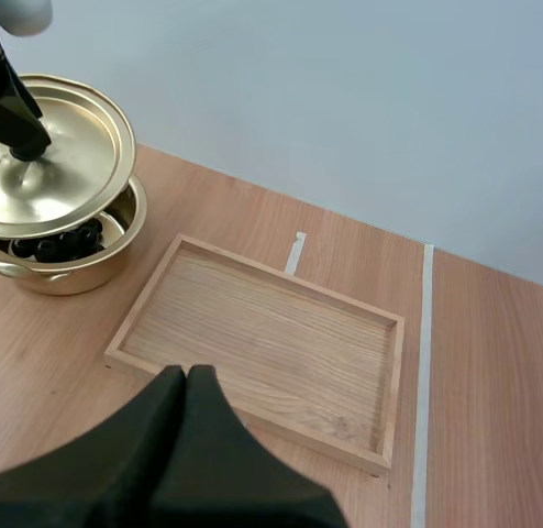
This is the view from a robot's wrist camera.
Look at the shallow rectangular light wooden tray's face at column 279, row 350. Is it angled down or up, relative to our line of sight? Up
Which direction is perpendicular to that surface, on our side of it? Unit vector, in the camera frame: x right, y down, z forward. [0.22, -0.61, -0.76]
